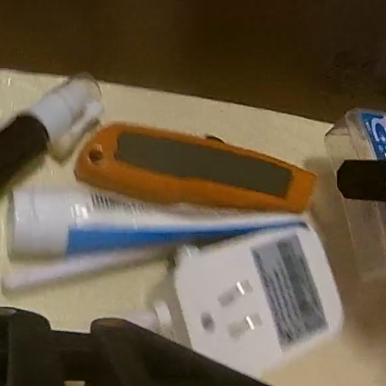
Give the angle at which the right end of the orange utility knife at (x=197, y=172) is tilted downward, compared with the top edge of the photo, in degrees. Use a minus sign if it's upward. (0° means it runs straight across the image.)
10
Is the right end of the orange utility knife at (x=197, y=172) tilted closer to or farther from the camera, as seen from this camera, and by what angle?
Farther by 30°.
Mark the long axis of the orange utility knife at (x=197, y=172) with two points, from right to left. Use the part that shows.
(x=314, y=193) and (x=77, y=152)
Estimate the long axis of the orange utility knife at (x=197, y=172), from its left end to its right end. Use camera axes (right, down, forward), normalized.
[0.87, 0.13, 0.47]
